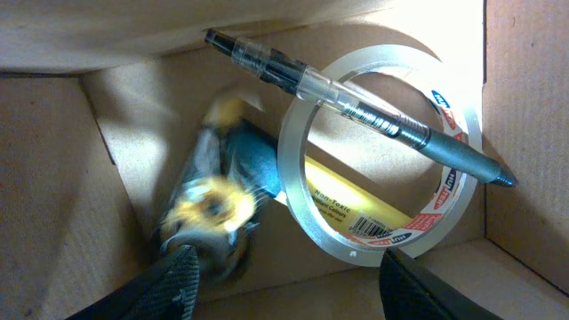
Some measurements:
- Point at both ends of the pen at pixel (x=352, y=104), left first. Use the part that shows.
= (x=206, y=35) and (x=517, y=183)
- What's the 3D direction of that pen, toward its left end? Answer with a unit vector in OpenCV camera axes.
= (-0.90, -0.34, -0.29)
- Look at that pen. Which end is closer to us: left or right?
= The left end
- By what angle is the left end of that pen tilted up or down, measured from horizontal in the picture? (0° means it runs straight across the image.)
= 25° up
